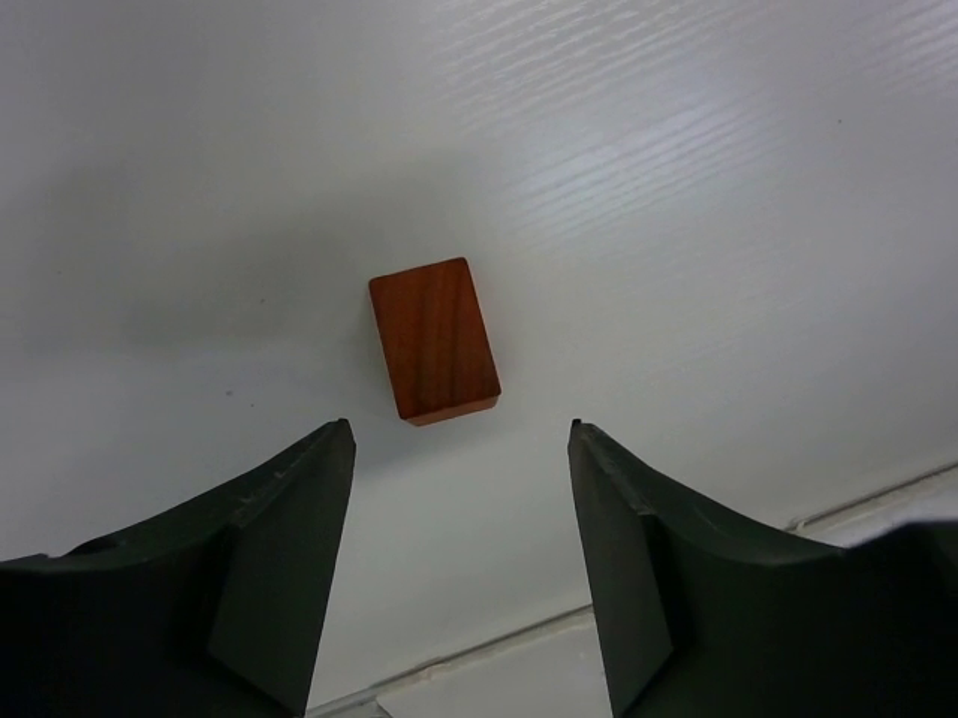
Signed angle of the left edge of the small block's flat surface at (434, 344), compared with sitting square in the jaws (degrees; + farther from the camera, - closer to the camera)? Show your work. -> Normal (right, down, forward): (0.01, -0.06, -1.00)
Line between the fingertips: (1.00, -0.01, -0.01)
Result: -1
